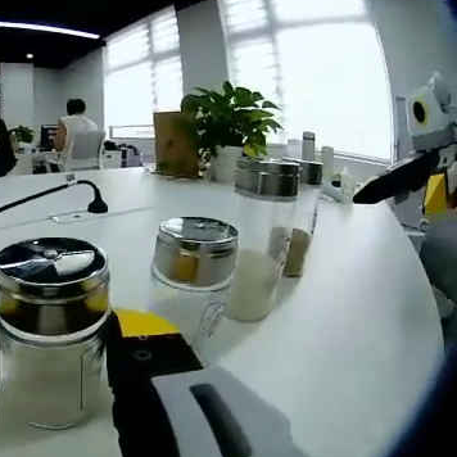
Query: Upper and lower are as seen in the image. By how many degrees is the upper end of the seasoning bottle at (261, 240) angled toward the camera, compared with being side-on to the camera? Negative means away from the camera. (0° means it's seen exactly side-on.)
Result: 19
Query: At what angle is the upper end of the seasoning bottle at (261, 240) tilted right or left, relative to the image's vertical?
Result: right by 6 deg
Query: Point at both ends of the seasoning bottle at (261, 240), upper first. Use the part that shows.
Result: (265, 158) and (246, 321)
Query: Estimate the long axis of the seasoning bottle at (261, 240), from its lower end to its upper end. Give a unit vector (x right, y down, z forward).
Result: x=0.05, y=-0.96, z=-0.26
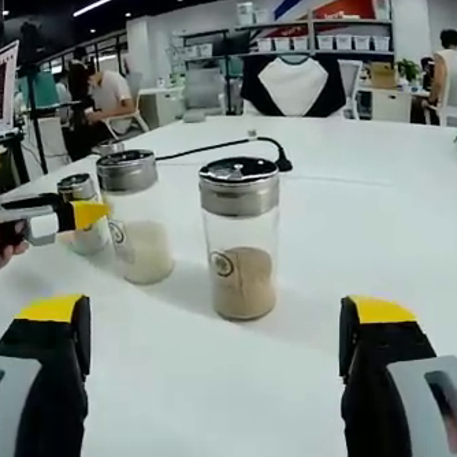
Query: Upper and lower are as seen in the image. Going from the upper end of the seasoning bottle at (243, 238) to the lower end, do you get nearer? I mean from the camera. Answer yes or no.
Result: no
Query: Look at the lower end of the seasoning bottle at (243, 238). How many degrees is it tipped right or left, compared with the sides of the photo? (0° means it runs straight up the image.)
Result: right by 2 deg
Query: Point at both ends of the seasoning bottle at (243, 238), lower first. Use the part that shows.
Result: (245, 319) and (240, 157)
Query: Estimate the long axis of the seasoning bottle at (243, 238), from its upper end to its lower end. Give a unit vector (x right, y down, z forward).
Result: x=0.06, y=0.88, z=0.48
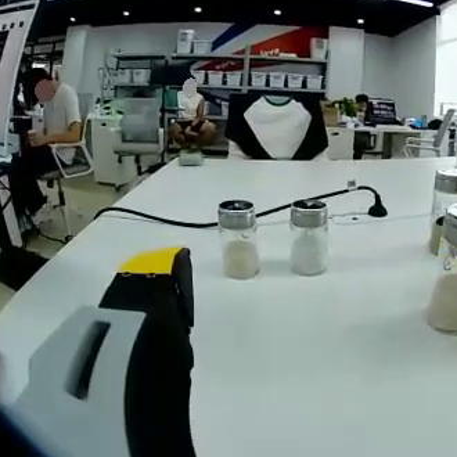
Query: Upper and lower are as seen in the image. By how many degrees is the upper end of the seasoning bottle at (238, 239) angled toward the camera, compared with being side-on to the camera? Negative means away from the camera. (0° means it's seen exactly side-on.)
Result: 25
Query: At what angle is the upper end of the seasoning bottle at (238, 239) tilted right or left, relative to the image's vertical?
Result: left by 6 deg
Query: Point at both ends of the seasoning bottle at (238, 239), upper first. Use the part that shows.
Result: (234, 200) and (243, 279)
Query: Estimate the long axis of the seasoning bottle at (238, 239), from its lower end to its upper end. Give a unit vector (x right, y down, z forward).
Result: x=-0.07, y=-0.92, z=-0.37
